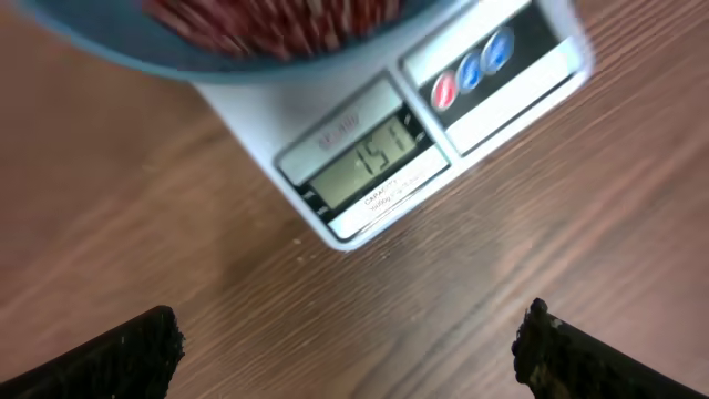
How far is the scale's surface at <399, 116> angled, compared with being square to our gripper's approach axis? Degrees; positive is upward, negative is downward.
10

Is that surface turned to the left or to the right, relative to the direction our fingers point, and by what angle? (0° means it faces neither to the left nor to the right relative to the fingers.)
2 degrees right

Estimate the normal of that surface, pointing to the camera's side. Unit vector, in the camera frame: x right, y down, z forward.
(0.04, 0.27, -0.96)

